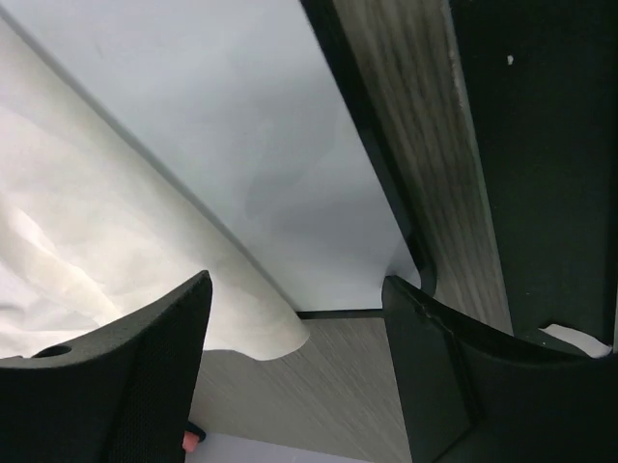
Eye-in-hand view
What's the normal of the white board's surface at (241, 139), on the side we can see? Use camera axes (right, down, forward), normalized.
(-0.27, 0.70, -0.67)
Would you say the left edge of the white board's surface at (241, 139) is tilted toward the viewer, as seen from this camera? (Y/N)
N
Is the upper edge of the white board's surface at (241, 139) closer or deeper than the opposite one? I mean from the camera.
Closer
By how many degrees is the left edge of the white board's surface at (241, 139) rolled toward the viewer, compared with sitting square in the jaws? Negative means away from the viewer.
-16
